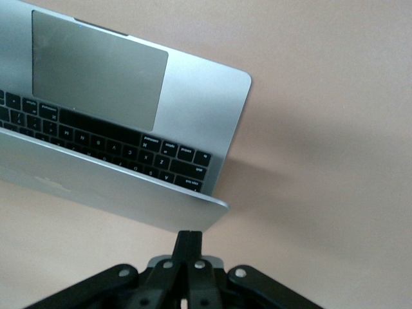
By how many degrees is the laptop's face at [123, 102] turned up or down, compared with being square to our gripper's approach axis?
Down by 16 deg

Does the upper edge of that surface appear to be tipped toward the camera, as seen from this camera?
Yes

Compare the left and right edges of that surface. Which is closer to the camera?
The right edge

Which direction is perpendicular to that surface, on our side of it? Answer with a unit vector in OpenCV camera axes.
x=-0.10, y=0.38, z=-0.92

